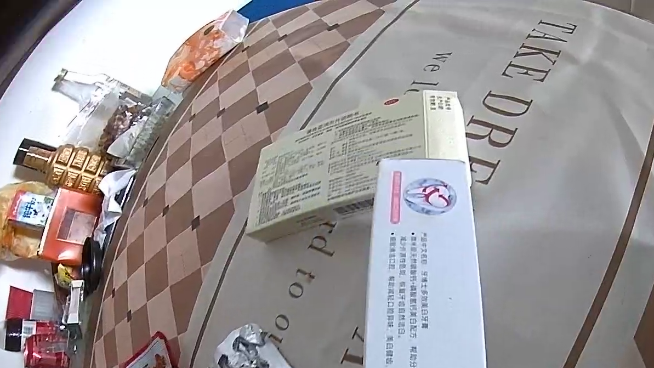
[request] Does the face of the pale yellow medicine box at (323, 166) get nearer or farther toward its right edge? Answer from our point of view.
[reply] nearer
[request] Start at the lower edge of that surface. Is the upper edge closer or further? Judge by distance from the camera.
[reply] further
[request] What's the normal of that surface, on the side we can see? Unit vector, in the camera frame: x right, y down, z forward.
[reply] [-0.54, -0.46, -0.71]
